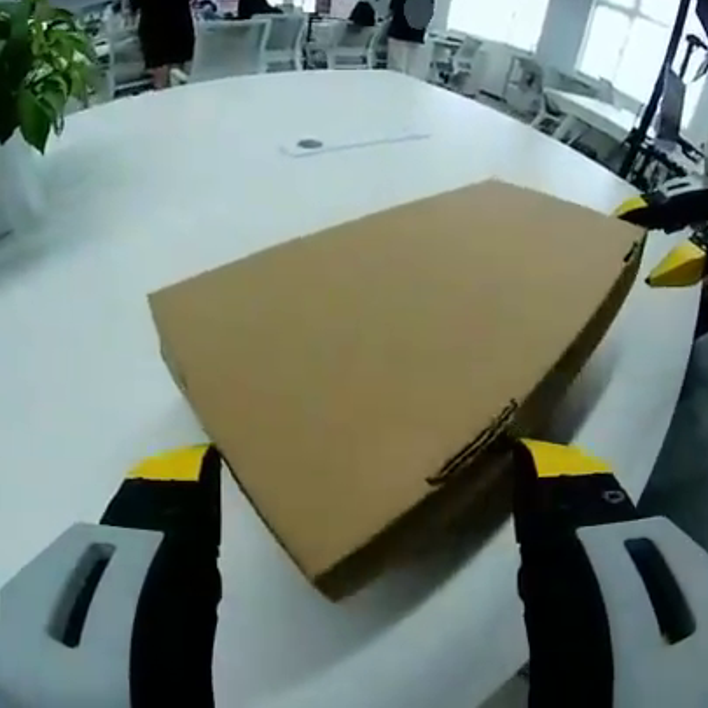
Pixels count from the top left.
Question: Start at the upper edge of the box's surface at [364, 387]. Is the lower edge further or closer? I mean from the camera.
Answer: Closer.

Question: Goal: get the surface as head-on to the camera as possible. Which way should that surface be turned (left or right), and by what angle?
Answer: Turn it 3° right.

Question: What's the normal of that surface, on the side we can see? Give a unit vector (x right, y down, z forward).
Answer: (-0.06, -0.68, -0.73)

